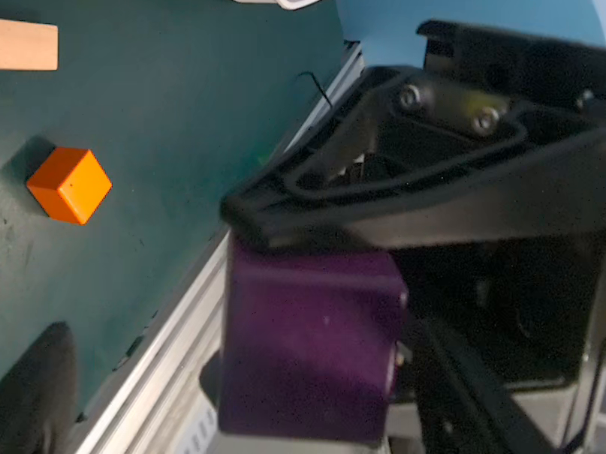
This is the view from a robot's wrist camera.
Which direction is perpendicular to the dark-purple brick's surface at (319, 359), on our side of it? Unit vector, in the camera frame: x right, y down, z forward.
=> x=0.06, y=0.35, z=-0.93
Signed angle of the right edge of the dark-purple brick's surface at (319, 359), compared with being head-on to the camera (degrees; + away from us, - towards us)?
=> 6
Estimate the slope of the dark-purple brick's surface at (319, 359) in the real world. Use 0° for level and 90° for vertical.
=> 61°
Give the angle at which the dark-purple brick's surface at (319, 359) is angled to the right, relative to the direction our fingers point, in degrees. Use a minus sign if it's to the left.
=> -2
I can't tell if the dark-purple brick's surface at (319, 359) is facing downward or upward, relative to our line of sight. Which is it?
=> Down
